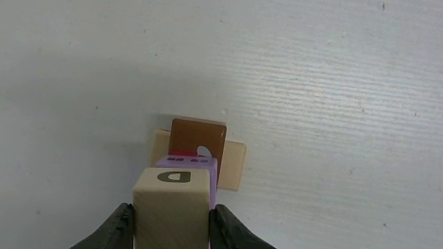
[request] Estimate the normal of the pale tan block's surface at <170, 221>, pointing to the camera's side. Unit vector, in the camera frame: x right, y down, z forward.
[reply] (0.02, 0.15, -0.99)
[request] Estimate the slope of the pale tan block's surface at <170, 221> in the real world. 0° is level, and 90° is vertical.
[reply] 4°.
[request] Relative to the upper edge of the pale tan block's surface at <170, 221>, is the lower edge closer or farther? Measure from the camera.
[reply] Farther.
